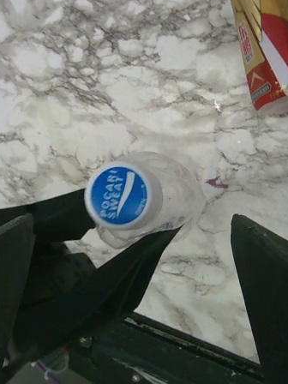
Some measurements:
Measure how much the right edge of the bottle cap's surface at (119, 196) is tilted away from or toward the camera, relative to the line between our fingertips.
7 degrees toward.

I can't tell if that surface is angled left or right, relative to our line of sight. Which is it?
Left.

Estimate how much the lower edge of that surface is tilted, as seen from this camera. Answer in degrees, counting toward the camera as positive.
6

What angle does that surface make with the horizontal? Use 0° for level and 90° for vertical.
28 degrees.

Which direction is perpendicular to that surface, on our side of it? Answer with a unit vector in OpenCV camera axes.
[-0.13, -0.11, -0.98]

